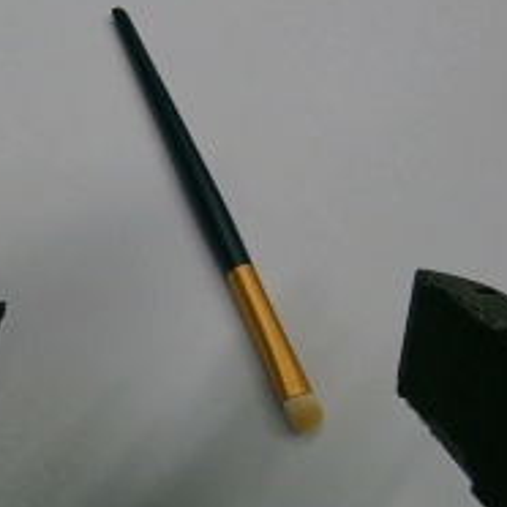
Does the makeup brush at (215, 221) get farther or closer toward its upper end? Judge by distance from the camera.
farther
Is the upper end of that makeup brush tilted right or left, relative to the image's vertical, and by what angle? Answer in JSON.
{"direction": "left", "degrees": 25}
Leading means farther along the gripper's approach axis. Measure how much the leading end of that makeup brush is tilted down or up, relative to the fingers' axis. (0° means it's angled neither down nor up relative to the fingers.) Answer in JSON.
{"direction": "up", "degrees": 43}
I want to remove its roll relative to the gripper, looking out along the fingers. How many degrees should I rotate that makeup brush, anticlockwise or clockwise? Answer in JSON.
{"turn": "clockwise", "degrees": 25}
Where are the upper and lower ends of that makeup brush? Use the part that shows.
(117, 8) and (311, 430)
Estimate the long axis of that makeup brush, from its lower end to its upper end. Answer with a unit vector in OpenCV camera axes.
[-0.39, -0.82, 0.43]
